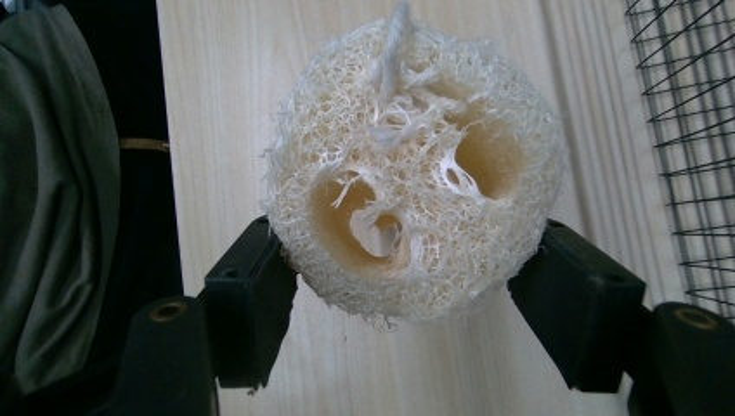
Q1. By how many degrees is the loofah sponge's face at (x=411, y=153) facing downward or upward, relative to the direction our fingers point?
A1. 15° up

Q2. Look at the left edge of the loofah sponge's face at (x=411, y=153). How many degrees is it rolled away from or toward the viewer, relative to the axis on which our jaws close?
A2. 3° away

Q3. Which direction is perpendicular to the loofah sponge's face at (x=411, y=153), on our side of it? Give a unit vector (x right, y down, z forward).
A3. [-0.04, 0.05, -1.00]

